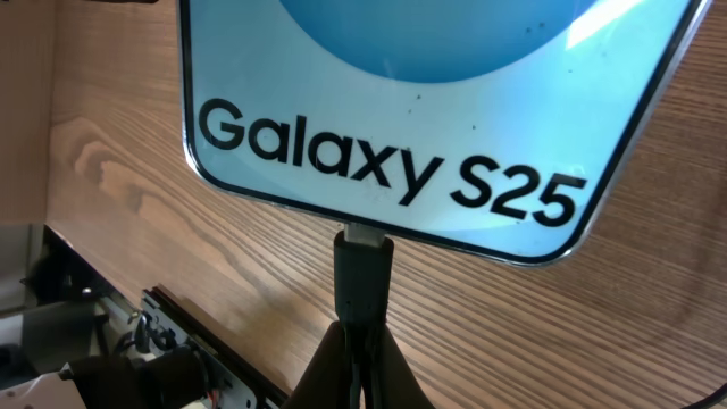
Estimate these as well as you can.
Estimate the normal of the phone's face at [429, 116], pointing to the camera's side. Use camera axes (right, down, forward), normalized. x=-0.19, y=0.34, z=-0.92
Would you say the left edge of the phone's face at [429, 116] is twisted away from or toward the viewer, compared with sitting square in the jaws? Away.
